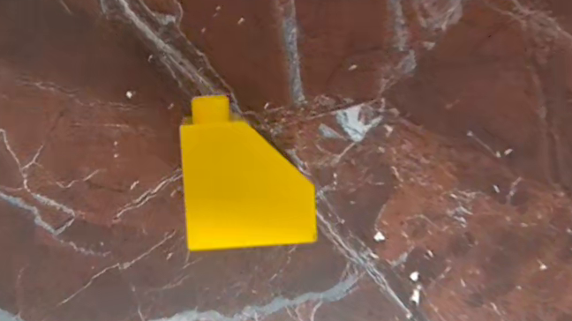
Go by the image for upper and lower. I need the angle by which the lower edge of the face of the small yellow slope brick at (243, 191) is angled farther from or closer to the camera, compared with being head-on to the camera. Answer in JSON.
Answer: {"direction": "farther", "degrees": 11}
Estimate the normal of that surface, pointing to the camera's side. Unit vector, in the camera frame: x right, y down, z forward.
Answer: x=0.14, y=0.14, z=-0.98
